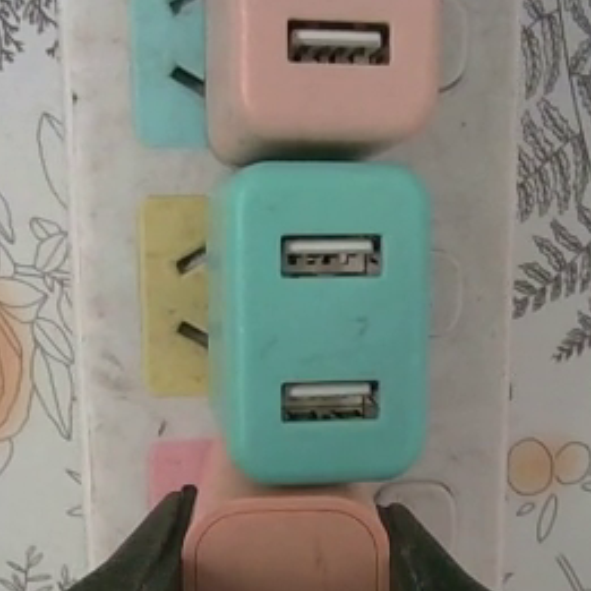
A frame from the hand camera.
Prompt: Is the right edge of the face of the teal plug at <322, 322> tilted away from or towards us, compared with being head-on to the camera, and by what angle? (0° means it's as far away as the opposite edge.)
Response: Away by 8°.

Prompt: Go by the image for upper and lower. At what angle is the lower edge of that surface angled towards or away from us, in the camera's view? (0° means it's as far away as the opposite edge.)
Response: Away by 6°.

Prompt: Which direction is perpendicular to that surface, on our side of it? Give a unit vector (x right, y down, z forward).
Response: [0.10, 0.07, -0.99]

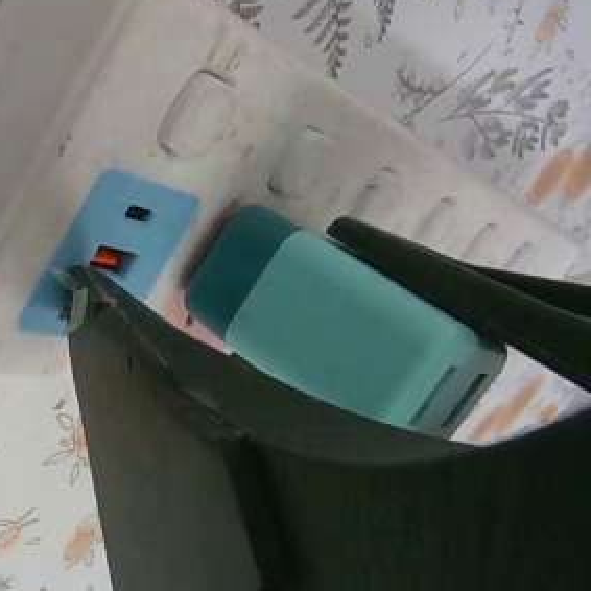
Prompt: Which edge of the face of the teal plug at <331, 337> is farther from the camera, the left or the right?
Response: Left.

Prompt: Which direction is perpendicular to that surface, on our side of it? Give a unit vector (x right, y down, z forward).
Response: [-0.42, -0.02, -0.91]

